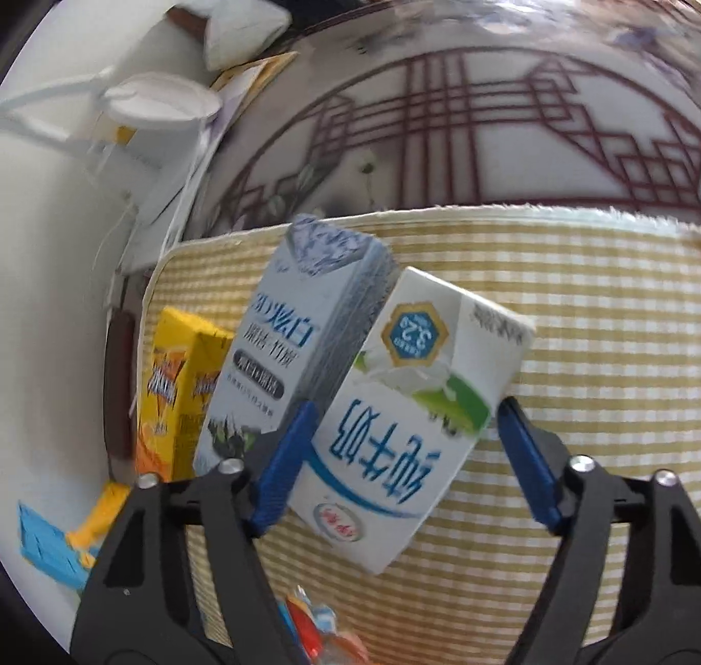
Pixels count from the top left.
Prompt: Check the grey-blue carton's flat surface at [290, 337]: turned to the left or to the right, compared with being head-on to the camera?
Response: left

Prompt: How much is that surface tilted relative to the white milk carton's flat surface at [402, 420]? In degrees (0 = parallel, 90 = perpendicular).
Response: 2 degrees

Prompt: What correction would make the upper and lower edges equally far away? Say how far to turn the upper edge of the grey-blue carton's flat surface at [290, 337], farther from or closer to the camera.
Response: turn it 14 degrees closer to the camera

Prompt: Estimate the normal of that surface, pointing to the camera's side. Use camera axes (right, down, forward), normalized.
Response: (-0.46, -0.20, -0.87)

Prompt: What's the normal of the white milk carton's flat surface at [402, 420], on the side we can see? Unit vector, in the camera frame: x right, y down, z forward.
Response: (-0.49, -0.18, -0.85)

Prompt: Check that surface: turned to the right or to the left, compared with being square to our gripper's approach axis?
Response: left

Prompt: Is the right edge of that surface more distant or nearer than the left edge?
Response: nearer

